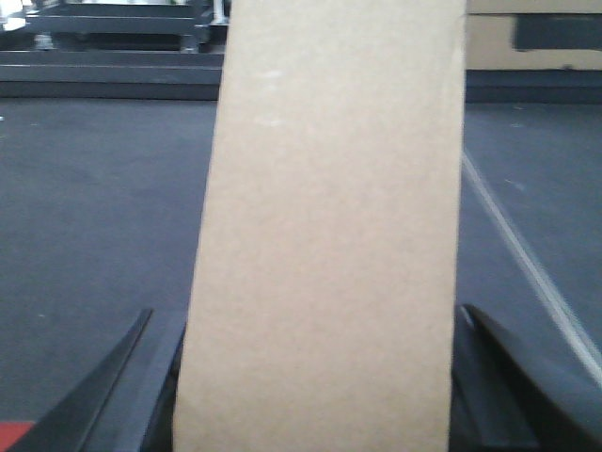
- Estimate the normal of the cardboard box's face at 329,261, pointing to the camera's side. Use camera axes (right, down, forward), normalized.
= (-0.04, -0.10, -0.99)
